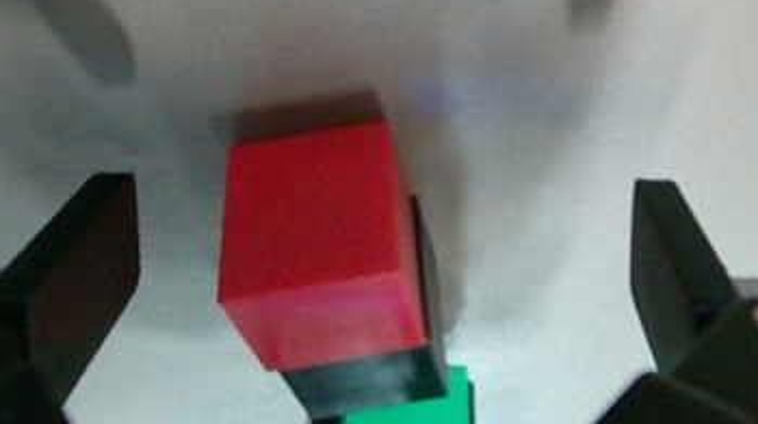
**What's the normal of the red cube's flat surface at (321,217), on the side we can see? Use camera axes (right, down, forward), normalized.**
x=-0.18, y=-0.51, z=-0.84

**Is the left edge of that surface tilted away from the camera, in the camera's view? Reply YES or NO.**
YES

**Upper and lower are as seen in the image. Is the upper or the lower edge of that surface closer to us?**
Lower

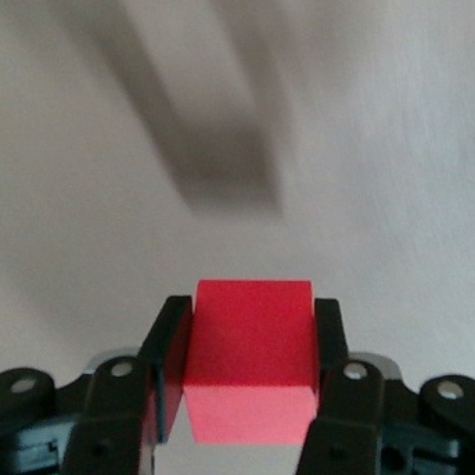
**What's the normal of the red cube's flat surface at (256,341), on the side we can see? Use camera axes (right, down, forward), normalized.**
x=-0.09, y=-0.68, z=-0.72

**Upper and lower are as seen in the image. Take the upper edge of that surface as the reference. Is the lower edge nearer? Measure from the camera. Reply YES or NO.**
YES

